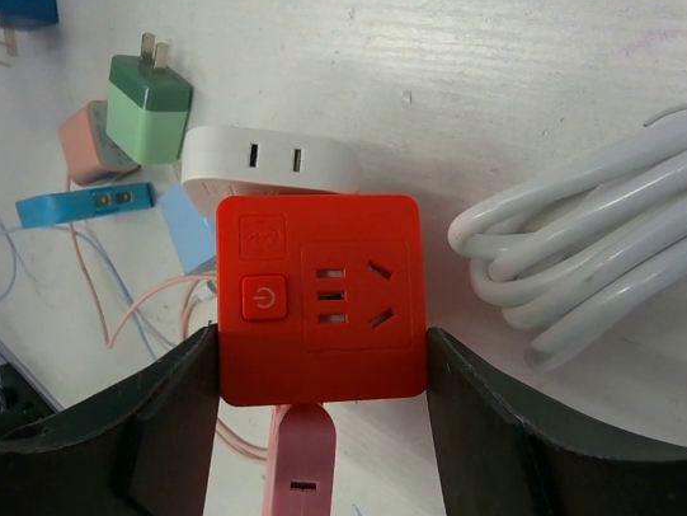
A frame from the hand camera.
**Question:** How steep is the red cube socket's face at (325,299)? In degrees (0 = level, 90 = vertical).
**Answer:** 47 degrees

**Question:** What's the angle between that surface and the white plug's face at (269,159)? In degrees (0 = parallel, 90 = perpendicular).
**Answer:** 3 degrees

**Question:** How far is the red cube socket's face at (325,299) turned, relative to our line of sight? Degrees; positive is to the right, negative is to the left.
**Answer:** 3

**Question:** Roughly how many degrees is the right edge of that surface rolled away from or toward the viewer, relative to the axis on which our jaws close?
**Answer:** away by 3 degrees

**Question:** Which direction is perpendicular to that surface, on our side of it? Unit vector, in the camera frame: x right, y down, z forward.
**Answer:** (0.08, -0.12, -0.99)

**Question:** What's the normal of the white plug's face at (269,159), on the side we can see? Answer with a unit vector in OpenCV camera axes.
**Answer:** (0.09, -0.17, -0.98)

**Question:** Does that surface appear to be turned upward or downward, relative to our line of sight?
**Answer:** up

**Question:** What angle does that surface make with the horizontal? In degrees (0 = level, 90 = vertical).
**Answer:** 49 degrees

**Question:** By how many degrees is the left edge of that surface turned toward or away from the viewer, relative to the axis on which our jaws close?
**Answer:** toward by 4 degrees

